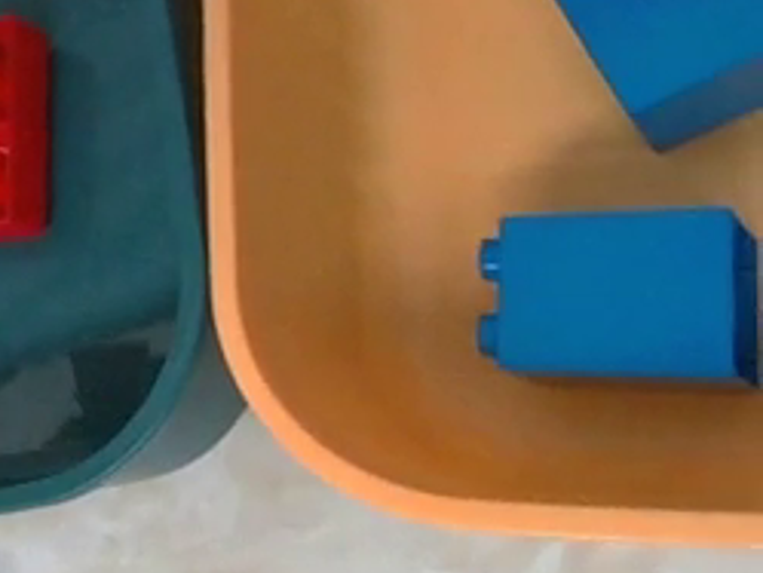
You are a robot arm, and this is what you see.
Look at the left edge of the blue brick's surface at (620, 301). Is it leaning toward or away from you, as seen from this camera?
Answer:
Away from me.
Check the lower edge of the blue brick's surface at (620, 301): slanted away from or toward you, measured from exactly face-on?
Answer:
Toward me.
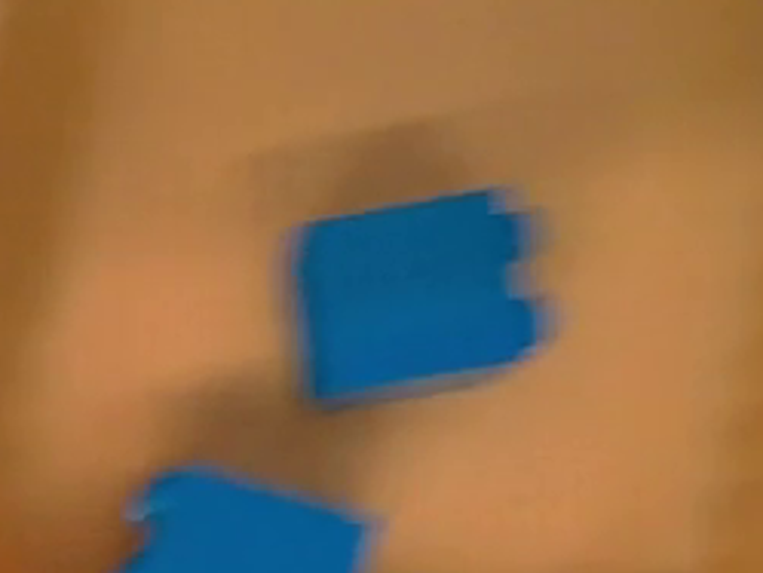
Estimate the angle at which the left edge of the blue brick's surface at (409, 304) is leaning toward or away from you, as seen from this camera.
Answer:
Toward me by 7 degrees.
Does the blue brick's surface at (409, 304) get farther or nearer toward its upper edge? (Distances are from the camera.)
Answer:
Farther.
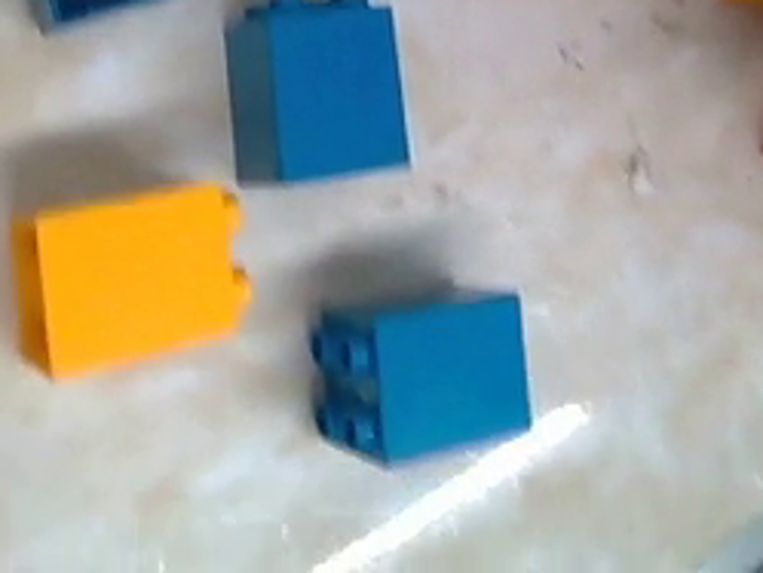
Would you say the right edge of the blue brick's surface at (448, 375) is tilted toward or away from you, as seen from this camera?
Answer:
Away from me.
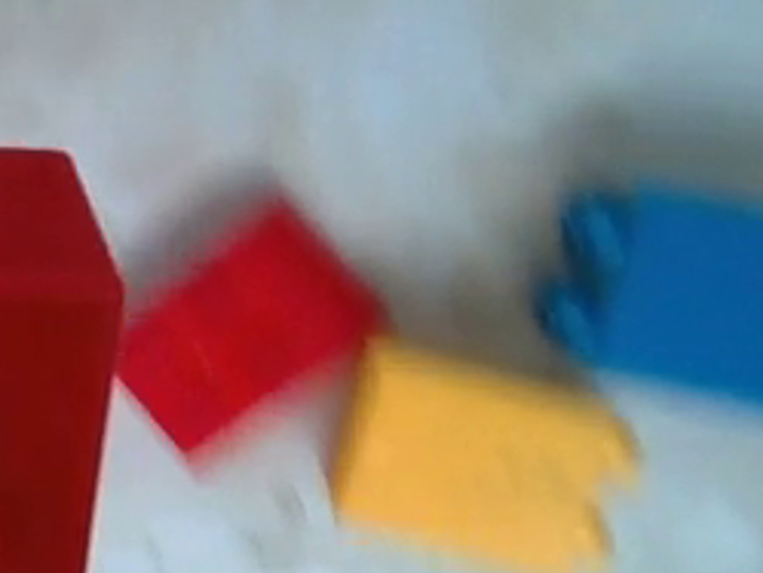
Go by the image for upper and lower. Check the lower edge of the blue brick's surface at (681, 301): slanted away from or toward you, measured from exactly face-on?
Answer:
Away from me.
